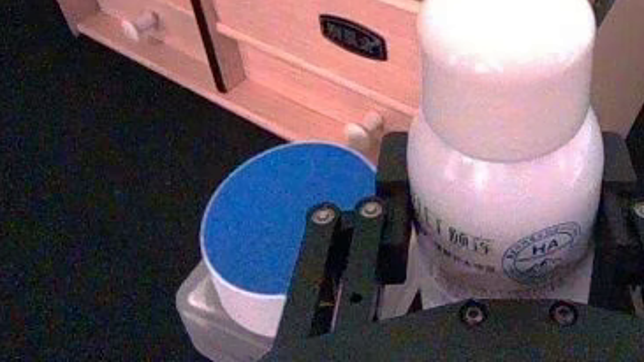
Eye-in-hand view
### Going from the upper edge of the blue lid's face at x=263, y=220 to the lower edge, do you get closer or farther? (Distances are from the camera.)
closer

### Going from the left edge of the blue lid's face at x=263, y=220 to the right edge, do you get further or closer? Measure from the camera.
closer

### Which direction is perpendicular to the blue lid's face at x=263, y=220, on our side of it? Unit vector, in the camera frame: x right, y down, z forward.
x=-0.14, y=-0.65, z=-0.75

